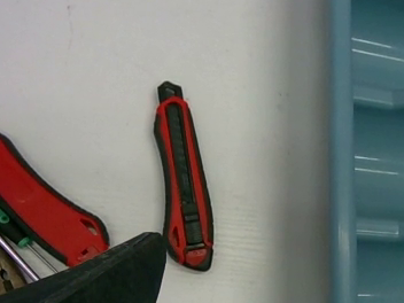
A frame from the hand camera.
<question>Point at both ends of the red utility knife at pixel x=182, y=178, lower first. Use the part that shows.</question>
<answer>x=198, y=271 and x=167, y=81</answer>
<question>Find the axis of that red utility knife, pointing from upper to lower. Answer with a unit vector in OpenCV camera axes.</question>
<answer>x=0.15, y=0.93, z=-0.32</answer>
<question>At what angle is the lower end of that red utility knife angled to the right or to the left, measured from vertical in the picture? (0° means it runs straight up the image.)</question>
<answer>9 degrees to the right.</answer>
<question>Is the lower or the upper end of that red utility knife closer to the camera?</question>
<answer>The lower end.</answer>
